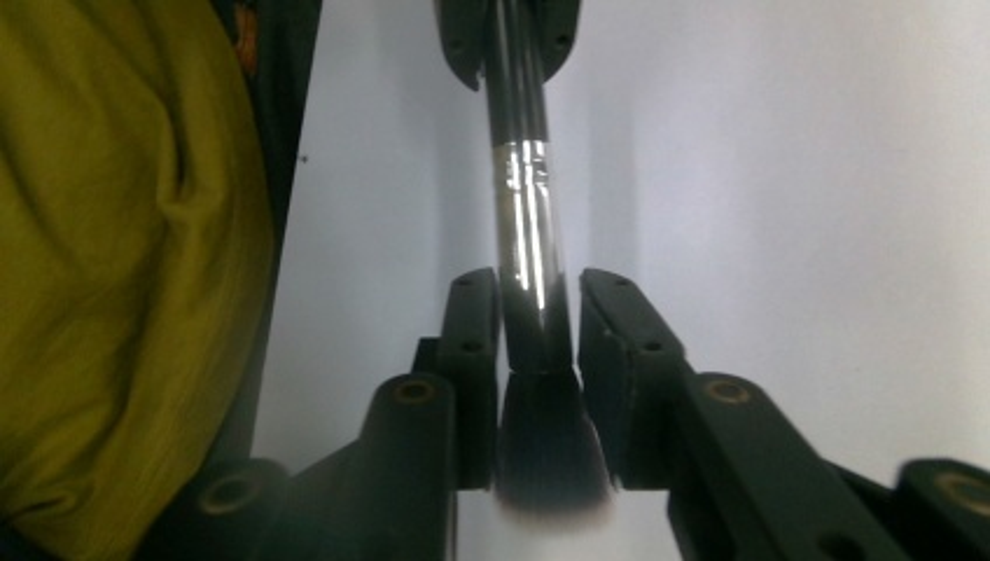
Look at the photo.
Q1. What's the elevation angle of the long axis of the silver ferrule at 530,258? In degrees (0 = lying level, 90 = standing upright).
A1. 5°

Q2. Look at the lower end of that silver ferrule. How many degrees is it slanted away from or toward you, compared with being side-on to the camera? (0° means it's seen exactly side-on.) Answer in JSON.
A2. {"direction": "toward", "degrees": 4}

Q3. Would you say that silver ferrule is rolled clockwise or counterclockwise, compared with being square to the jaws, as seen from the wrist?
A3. CCW

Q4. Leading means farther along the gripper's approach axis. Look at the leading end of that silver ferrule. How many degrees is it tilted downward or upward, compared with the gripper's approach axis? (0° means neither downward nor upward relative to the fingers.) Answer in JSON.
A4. {"direction": "up", "degrees": 70}

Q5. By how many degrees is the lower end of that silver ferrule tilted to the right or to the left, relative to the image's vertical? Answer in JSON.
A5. {"direction": "right", "degrees": 7}

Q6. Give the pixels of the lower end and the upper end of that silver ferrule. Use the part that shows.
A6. 545,372 and 515,141

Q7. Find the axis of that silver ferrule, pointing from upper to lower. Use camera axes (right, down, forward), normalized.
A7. x=0.13, y=0.99, z=-0.03

